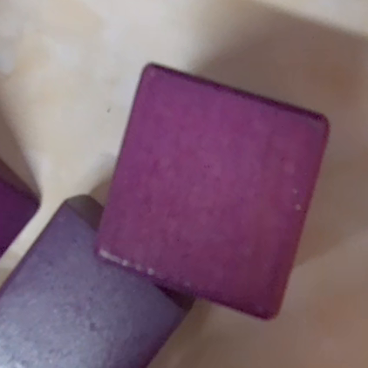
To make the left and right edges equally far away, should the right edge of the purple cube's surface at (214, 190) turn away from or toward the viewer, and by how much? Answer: turn it 6° away from the viewer
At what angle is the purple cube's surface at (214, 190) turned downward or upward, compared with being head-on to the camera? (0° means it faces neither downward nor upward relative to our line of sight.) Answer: 2° downward
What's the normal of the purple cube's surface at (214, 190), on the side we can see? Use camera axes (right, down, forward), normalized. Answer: [-0.15, 0.03, -0.99]
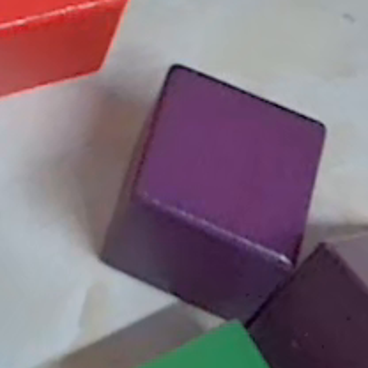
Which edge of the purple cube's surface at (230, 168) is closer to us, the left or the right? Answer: the left edge
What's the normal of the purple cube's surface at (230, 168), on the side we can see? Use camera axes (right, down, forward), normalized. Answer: [0.23, -0.40, -0.88]
